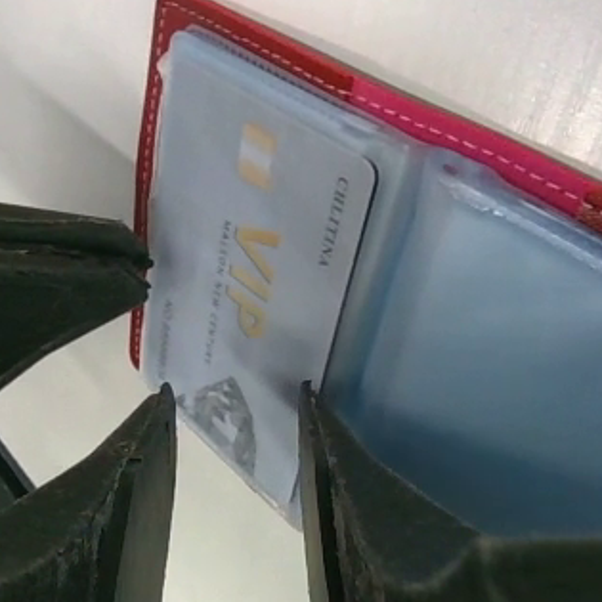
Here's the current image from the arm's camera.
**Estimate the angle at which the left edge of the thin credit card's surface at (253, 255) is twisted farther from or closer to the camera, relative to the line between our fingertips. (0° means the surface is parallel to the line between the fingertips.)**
48 deg farther from the camera

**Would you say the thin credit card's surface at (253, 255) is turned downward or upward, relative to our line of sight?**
Downward

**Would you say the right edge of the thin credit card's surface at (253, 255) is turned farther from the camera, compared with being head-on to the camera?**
No

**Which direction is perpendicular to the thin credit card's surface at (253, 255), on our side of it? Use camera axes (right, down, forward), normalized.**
[-0.71, 0.26, -0.66]

